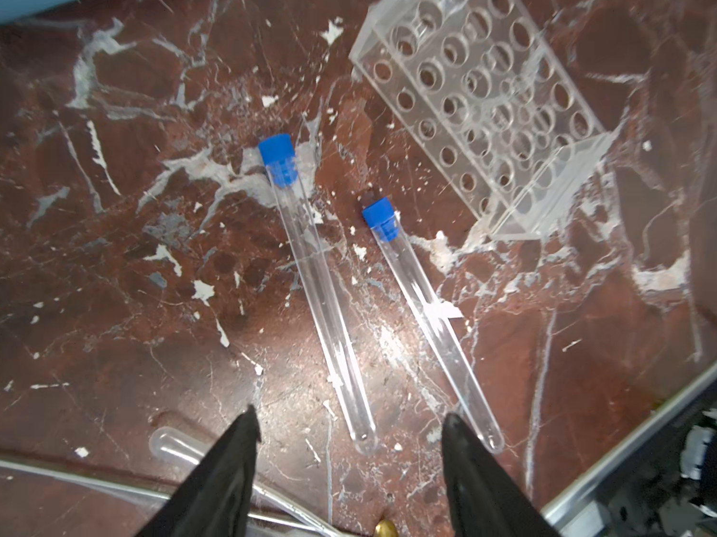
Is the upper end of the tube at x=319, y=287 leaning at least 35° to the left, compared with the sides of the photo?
no
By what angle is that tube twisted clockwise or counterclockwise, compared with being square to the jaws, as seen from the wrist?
18° CCW
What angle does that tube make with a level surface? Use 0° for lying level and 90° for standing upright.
1°
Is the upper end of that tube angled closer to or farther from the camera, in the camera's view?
closer
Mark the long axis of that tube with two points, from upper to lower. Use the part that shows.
x=272, y=136 and x=369, y=450
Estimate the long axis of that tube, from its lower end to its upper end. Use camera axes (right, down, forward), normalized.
[-0.29, -0.94, -0.19]
